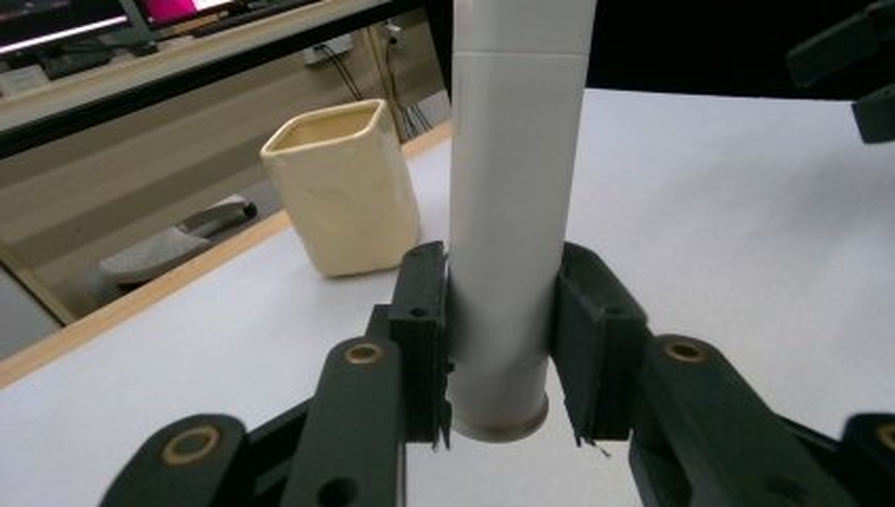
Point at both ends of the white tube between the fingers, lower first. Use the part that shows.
(492, 441) and (520, 0)
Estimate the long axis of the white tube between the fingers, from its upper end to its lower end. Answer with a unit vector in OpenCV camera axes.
[-0.02, 0.94, 0.34]
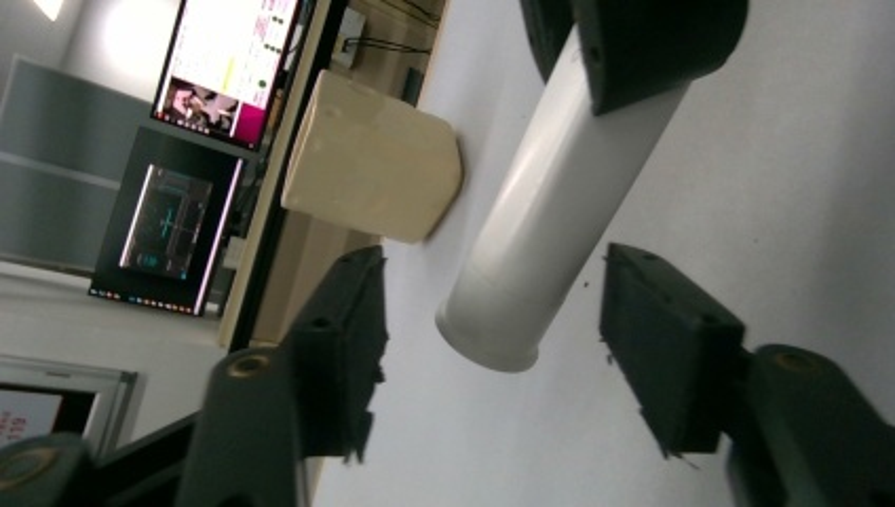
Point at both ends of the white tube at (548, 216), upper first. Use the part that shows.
(627, 52) and (477, 363)
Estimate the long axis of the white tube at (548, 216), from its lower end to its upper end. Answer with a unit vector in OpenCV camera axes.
[0.36, -0.87, -0.35]
